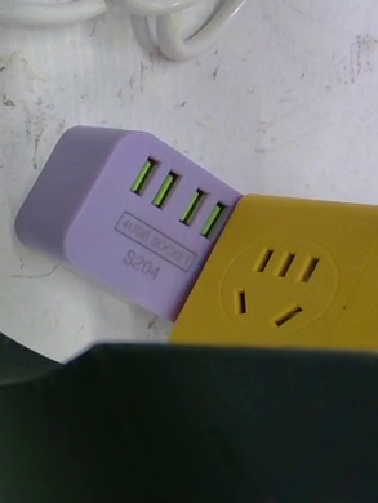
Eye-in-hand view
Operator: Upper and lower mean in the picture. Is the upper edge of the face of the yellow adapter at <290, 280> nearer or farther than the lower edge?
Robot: Farther.
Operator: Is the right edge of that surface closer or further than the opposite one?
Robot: Closer.
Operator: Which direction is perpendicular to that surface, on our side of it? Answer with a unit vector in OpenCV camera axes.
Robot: x=-0.57, y=-0.41, z=-0.71
